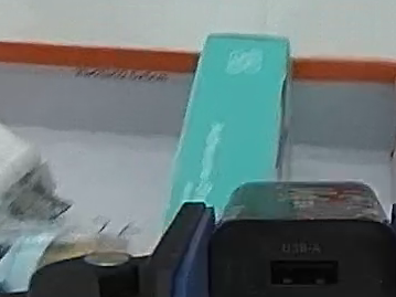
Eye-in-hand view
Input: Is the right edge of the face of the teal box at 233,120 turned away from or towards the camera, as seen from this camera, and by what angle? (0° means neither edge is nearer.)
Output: towards the camera by 5°
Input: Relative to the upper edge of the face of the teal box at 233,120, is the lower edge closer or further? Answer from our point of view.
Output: closer
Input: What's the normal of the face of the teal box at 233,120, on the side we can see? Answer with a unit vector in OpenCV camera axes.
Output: [-0.09, -0.66, -0.75]
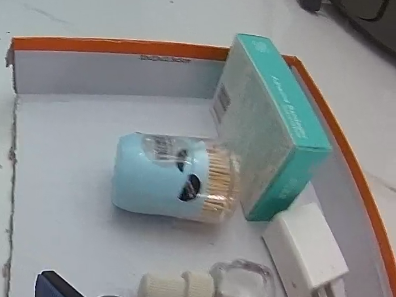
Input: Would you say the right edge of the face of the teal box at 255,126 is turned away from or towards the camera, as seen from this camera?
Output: towards the camera
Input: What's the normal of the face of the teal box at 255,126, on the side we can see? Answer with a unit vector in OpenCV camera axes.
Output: [-0.91, -0.04, -0.41]
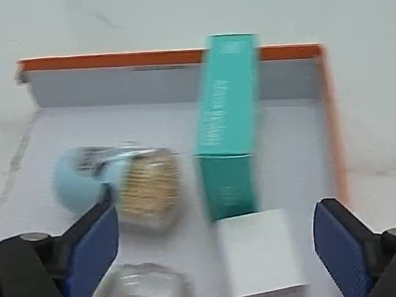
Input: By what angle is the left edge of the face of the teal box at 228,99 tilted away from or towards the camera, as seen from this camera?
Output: away from the camera by 8°
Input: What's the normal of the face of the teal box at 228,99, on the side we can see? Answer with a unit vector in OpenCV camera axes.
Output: [-0.13, -0.64, -0.76]
